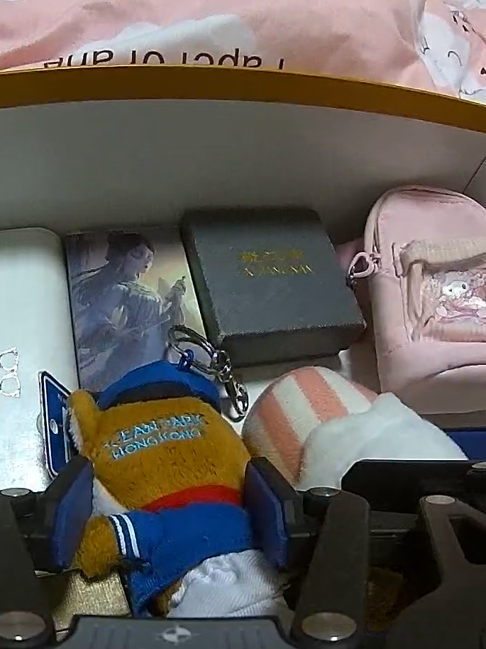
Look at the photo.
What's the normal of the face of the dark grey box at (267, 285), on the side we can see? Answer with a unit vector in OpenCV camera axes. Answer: x=0.24, y=-0.52, z=-0.82
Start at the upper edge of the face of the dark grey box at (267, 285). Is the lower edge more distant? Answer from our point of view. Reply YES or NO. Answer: NO
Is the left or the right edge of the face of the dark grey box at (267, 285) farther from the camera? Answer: the right edge
